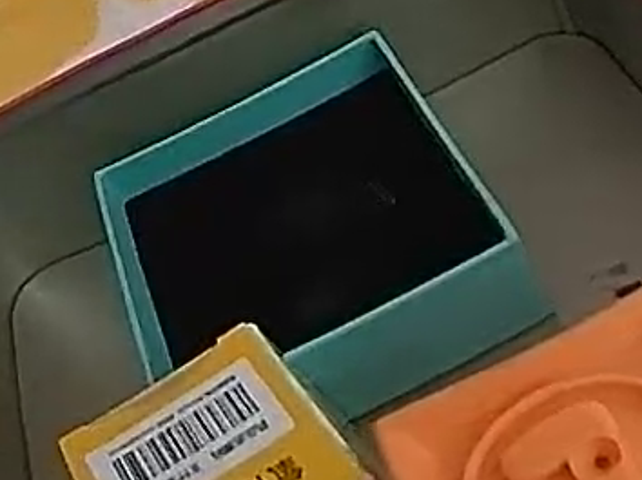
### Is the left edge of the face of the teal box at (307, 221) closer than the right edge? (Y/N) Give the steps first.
Normal (right, down, forward): [-0.33, -0.57, -0.75]
Result: N

